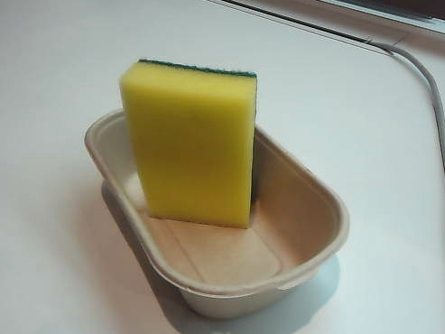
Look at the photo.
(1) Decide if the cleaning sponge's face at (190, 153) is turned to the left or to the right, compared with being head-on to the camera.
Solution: to the left
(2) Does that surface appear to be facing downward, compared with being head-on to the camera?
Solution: yes
